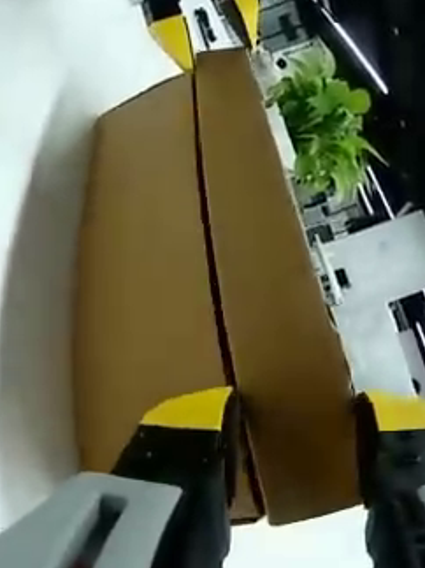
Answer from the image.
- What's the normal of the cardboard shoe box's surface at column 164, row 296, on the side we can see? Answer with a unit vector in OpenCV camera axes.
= (-0.50, -0.36, -0.79)
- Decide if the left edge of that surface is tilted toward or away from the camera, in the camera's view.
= away
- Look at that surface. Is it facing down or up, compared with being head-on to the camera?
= up
